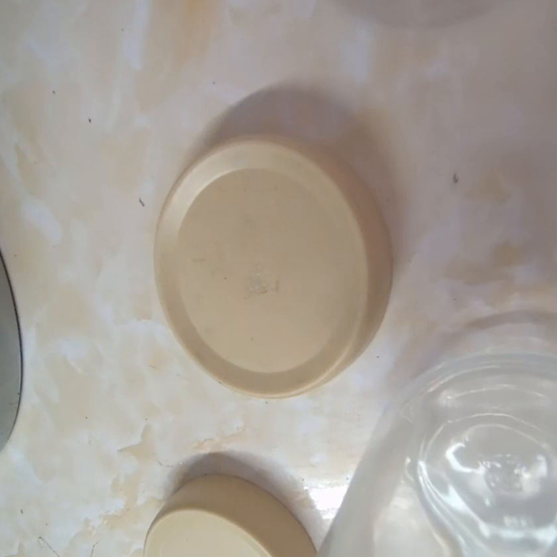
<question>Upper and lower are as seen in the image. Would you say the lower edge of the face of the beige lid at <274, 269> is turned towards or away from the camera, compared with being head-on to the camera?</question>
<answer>away</answer>
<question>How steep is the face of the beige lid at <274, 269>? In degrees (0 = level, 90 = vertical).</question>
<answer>2 degrees</answer>
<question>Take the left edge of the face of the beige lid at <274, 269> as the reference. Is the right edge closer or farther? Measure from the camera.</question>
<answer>closer</answer>
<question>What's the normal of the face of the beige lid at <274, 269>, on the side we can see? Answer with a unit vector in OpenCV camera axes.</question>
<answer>x=-0.41, y=0.16, z=-0.90</answer>
